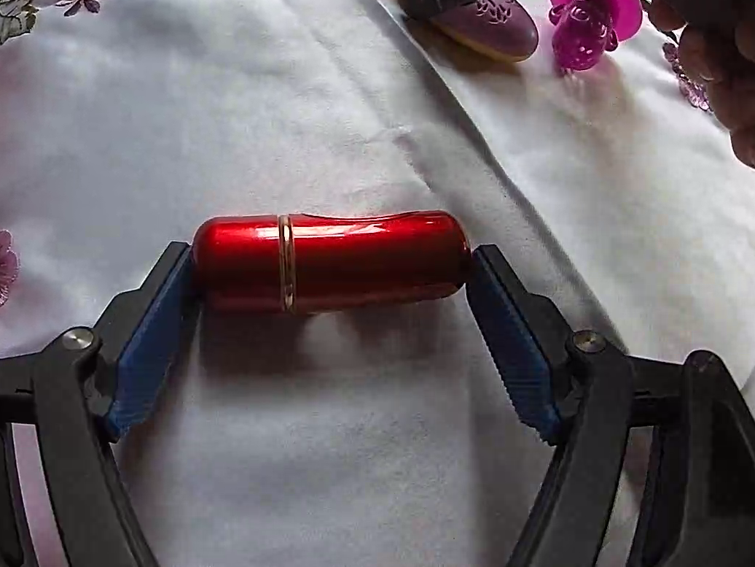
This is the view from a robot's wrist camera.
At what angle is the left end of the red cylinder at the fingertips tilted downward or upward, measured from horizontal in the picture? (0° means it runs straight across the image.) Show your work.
Ends: left [193, 267]; right [470, 253]
Result: down by 3 degrees
